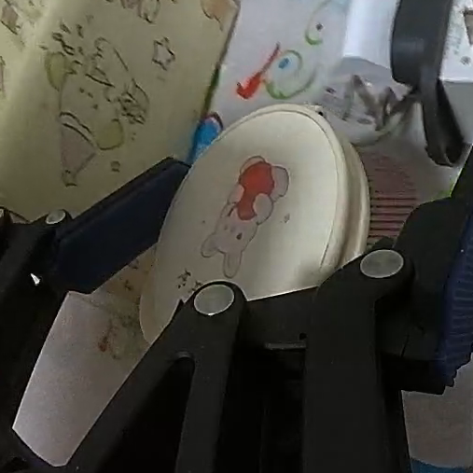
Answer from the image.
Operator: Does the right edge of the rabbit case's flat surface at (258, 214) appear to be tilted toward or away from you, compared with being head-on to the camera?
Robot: Toward
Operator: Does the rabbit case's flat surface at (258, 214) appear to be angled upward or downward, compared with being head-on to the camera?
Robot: Up
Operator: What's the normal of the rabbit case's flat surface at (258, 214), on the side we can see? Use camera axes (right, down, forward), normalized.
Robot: [-0.71, -0.37, -0.60]
